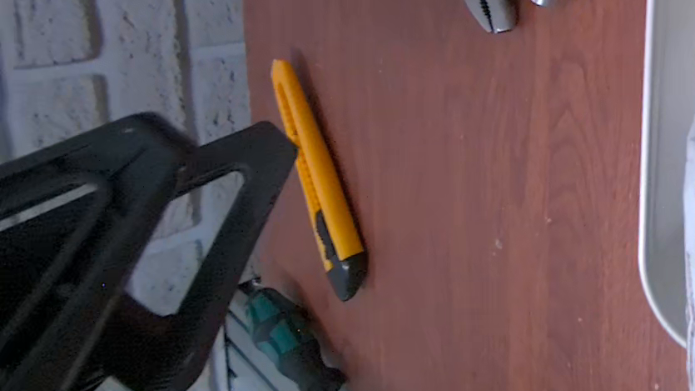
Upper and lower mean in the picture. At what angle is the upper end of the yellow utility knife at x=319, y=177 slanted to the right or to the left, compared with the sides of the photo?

18 deg left

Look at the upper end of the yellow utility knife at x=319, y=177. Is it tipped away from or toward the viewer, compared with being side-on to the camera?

Away

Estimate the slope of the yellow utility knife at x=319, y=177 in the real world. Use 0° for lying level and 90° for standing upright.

0 deg

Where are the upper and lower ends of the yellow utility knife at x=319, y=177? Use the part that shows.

x=280, y=58 and x=357, y=295

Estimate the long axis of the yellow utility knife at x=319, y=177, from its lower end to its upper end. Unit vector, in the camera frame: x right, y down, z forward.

(-0.33, -0.91, 0.24)

